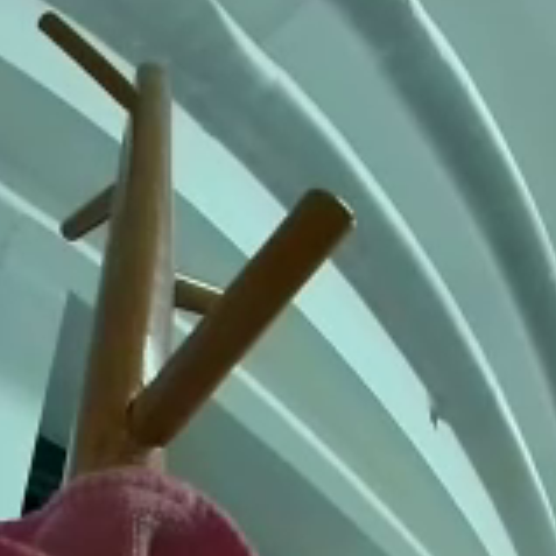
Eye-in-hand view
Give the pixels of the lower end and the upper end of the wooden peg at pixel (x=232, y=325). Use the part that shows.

(x=134, y=439) and (x=338, y=201)

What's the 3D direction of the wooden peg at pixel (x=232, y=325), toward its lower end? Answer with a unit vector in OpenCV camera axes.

[-0.65, 0.75, -0.15]

